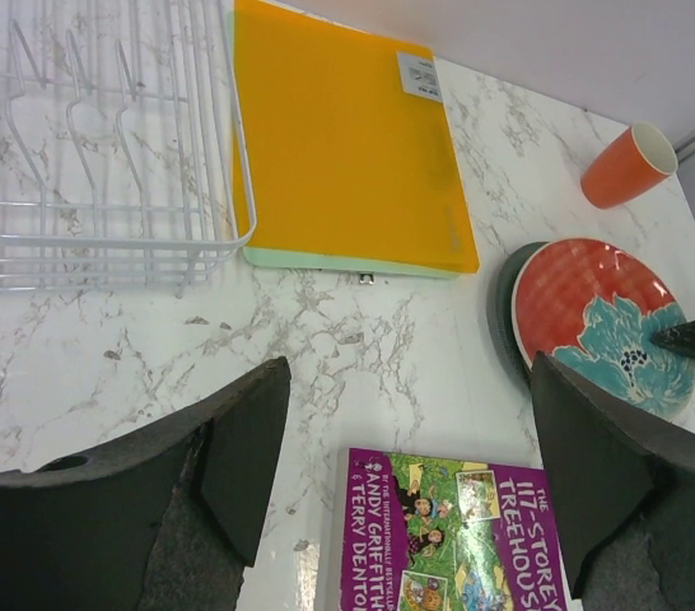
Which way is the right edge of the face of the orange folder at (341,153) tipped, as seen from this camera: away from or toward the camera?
away

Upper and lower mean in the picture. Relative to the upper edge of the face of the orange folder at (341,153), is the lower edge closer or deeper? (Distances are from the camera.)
closer

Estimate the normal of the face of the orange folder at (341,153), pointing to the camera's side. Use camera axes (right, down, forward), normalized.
[0.29, -0.41, -0.87]

